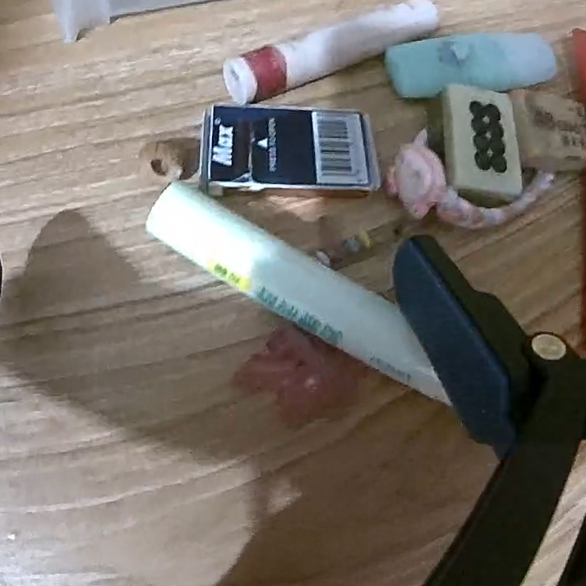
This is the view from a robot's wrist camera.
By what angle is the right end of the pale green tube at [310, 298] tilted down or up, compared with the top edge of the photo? 31° down
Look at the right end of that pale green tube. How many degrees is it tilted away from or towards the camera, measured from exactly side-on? 3° away
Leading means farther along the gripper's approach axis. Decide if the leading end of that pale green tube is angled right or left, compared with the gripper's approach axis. Left
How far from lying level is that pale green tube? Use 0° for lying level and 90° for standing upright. 1°
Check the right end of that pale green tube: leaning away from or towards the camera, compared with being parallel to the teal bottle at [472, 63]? Towards
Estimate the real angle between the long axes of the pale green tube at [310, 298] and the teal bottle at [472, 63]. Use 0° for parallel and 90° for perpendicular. 41°
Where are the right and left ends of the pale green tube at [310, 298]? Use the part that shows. [466, 387] and [157, 198]
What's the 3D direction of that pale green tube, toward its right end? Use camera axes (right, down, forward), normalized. x=0.84, y=0.54, z=0.02
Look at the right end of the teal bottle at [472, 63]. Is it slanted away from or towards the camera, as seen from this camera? Away
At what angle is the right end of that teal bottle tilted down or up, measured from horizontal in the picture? 4° up
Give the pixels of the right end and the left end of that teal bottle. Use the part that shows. [558, 57] and [385, 69]
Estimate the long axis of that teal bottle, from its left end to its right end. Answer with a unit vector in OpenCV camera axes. x=0.98, y=-0.12, z=0.18
